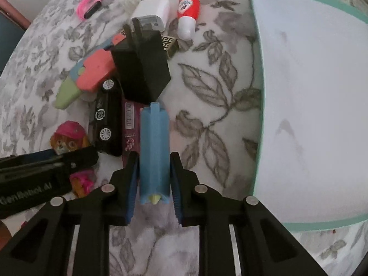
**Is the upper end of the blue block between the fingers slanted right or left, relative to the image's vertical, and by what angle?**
1 degree left.

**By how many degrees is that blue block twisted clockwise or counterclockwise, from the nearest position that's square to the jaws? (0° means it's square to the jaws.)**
1 degree counterclockwise.

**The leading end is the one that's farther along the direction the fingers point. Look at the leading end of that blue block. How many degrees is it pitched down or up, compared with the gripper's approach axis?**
54 degrees up.

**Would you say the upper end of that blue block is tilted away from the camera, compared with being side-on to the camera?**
Yes.

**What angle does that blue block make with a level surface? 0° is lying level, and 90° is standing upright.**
0 degrees.

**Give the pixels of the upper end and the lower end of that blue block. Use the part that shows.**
154,102 and 155,204

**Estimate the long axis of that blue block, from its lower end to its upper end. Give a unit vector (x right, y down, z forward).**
x=-0.06, y=-0.98, z=0.21

